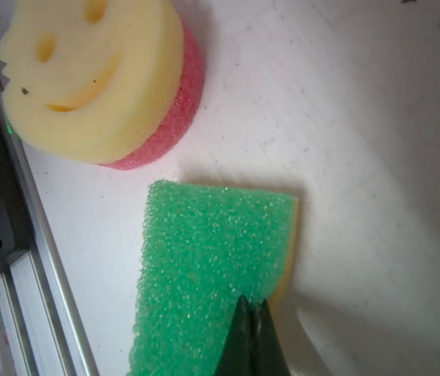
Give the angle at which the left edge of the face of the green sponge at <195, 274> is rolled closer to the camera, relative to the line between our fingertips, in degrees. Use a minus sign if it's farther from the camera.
-12

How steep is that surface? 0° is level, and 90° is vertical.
4°.

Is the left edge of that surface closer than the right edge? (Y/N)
N

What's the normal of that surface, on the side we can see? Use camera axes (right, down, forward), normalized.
x=-0.34, y=-0.12, z=-0.93

